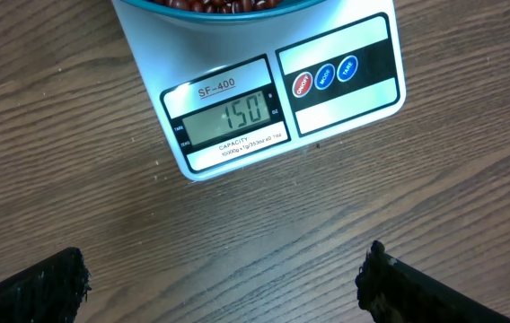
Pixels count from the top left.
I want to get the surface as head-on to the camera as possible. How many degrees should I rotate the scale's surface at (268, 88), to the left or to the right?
Turn it 10° left.
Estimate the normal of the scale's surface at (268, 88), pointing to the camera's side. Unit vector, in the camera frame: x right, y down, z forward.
[0.13, 0.29, -0.95]
